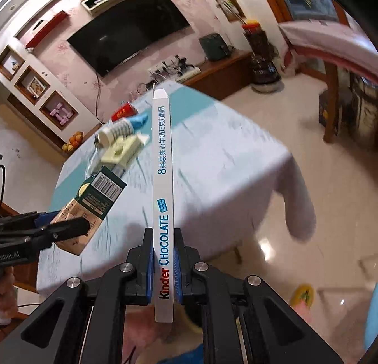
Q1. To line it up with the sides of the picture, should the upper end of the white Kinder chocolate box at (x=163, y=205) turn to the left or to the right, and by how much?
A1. turn it right by 1°

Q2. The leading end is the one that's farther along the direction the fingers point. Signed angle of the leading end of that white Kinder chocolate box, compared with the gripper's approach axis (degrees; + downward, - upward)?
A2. -68

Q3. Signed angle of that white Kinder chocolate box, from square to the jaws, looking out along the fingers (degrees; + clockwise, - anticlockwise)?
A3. -1

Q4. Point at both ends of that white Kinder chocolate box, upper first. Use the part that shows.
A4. (x=161, y=88) and (x=164, y=322)

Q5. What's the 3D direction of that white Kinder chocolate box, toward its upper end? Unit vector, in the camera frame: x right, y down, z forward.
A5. [-0.04, -0.98, 0.18]

